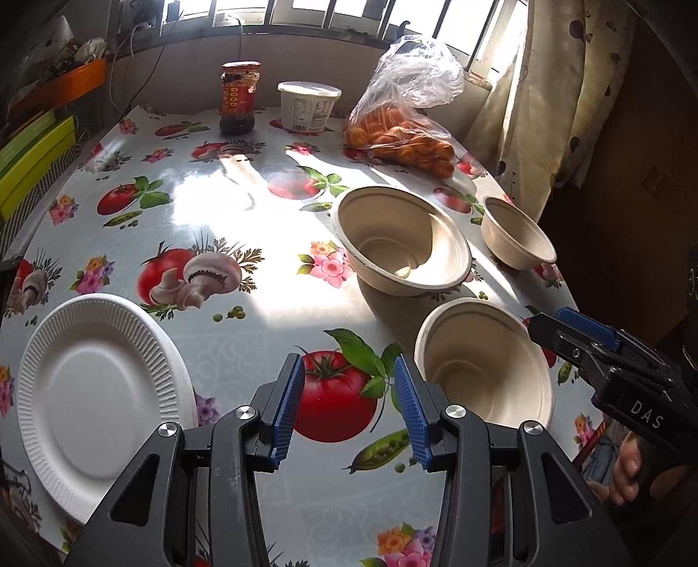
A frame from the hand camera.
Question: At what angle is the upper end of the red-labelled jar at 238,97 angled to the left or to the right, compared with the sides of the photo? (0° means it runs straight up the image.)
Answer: Right by 7 degrees

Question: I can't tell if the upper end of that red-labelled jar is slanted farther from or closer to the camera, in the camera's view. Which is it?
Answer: Closer

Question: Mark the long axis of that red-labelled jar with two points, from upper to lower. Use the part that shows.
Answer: 244,61 and 235,135

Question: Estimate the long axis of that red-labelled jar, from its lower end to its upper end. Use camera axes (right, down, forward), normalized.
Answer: (0.26, -0.61, -0.75)

